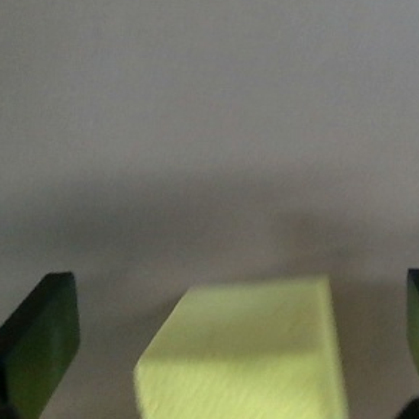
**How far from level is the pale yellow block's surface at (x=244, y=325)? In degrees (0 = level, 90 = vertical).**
88°

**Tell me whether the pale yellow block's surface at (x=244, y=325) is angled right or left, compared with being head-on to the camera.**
left

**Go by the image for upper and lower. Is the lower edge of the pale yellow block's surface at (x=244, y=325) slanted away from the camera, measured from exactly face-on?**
no

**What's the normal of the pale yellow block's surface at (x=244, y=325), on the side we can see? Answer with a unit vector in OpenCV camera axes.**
[-0.10, -0.98, -0.17]

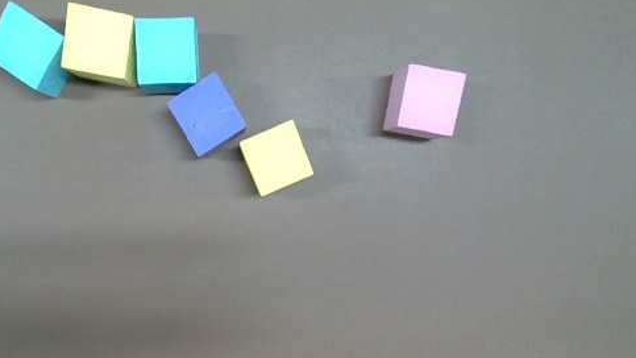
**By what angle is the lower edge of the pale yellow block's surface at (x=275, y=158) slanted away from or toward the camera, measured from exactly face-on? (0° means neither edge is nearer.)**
4° away from the camera

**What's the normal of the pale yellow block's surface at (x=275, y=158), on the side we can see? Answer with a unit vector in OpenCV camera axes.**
[0.15, 0.11, -0.98]

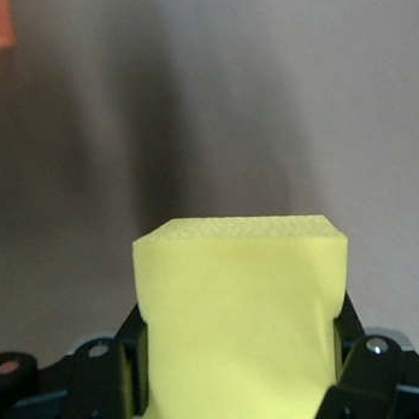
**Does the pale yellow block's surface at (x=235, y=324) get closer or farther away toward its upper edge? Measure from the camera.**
closer

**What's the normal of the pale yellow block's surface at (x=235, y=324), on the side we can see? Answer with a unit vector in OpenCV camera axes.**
[-0.14, 0.12, -0.98]

